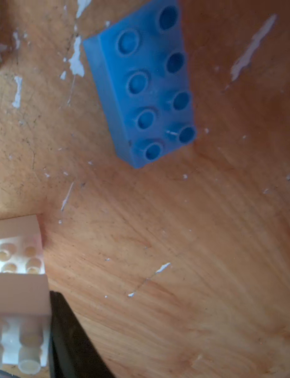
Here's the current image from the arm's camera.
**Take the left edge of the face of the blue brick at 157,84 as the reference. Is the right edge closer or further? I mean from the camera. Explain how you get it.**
Normal (right, down, forward): [0.53, 0.45, -0.72]
Result: Further.

